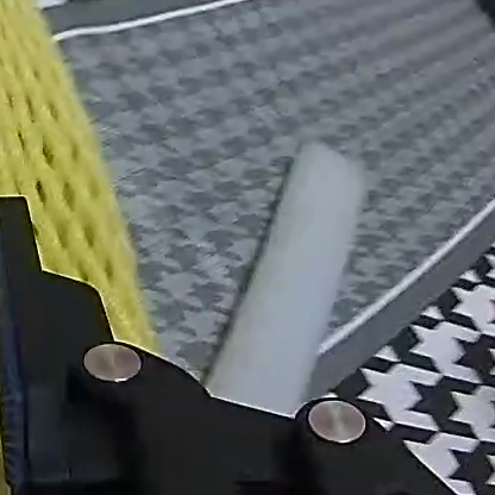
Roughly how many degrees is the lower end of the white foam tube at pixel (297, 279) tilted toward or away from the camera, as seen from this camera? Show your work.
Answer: Ends: lower (252, 408); upper (333, 146)
Axis, upper to lower (right, down, forward): x=-0.26, y=0.75, z=-0.61
Result: Toward by 38 deg
